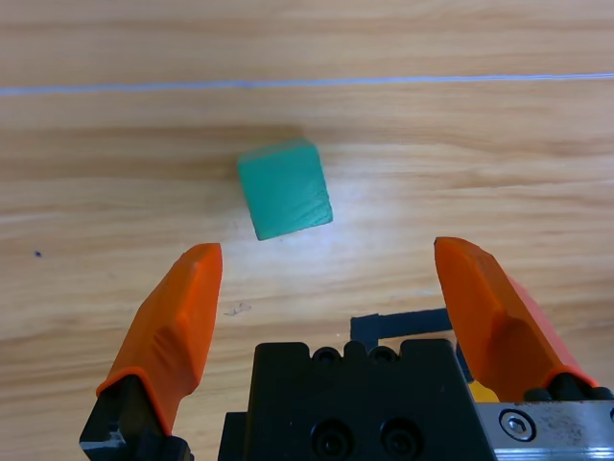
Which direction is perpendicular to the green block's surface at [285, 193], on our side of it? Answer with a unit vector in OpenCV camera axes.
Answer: (0.15, 0.30, -0.94)
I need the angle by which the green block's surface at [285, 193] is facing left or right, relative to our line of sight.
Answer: 6° right
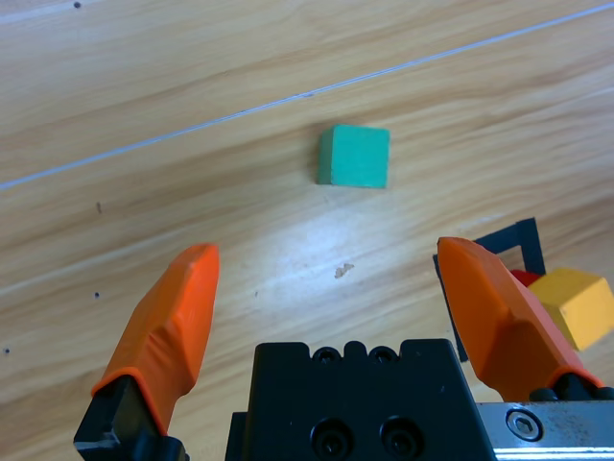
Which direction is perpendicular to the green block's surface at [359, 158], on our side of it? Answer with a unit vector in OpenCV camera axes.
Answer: (0.20, 0.10, -0.98)
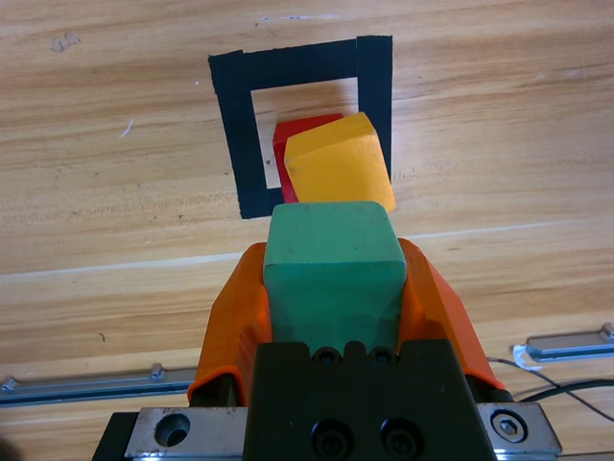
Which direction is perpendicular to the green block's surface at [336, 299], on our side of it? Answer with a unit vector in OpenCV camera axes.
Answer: (0.00, 0.44, -0.90)
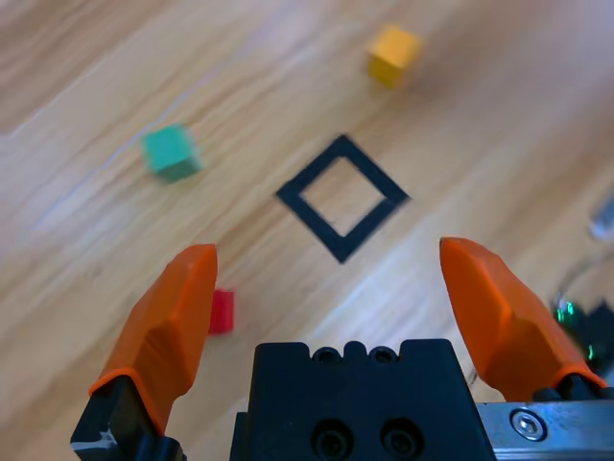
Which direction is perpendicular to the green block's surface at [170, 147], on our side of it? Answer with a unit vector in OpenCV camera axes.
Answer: (-0.01, -0.16, -0.99)
